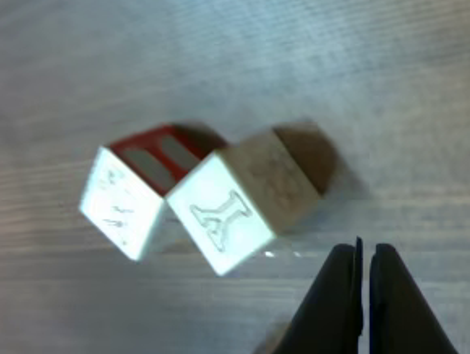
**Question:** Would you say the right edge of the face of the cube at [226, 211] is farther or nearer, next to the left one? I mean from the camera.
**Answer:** Nearer.

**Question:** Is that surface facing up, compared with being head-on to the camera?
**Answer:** No.

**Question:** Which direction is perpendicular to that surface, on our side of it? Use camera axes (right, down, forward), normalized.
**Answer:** [-0.58, 0.34, -0.74]

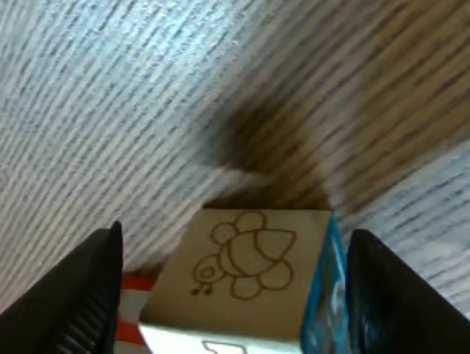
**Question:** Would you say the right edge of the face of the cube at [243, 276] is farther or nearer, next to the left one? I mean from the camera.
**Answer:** Nearer.

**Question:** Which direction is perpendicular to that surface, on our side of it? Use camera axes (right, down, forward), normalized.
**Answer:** [-0.22, -0.78, -0.59]

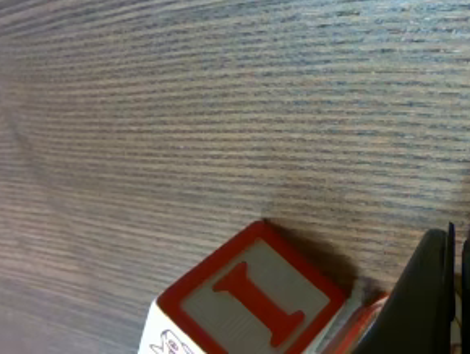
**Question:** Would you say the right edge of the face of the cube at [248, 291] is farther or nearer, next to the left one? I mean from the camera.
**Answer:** Farther.

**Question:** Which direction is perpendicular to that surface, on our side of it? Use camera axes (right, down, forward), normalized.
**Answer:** [0.19, -0.58, -0.79]

